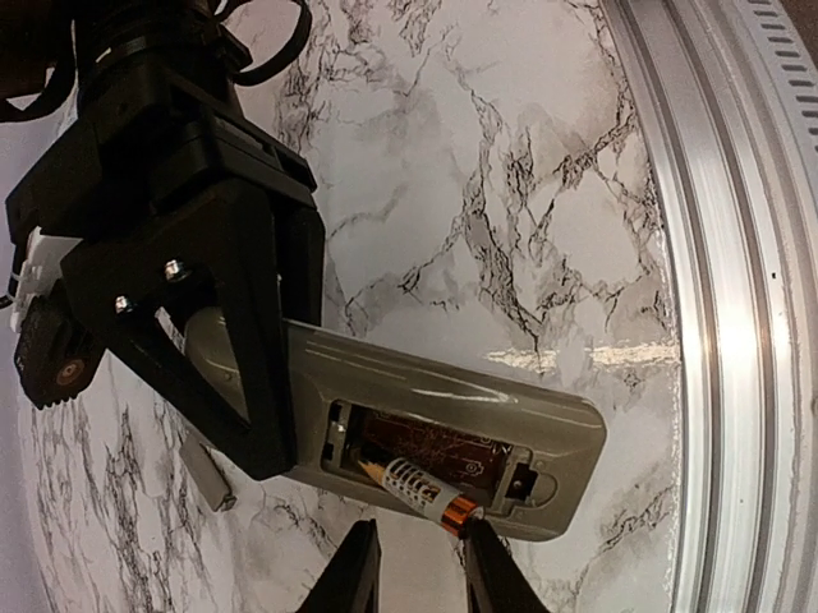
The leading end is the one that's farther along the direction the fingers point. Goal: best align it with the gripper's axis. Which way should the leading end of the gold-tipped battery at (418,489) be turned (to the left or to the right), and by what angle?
turn it 51° right
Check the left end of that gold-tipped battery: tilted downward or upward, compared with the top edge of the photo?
up
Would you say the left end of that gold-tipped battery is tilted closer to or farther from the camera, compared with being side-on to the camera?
farther
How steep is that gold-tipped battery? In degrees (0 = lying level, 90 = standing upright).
14°
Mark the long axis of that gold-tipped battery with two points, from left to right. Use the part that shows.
(359,454) and (479,522)
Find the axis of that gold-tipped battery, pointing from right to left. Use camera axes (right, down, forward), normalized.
(-0.77, -0.24, 0.60)
